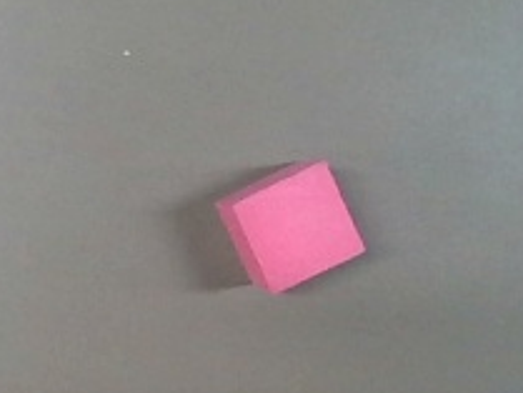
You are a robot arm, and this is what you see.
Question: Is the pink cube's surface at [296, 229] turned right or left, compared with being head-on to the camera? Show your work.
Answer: Normal (right, down, forward): x=0.16, y=0.01, z=-0.99
Result: Right

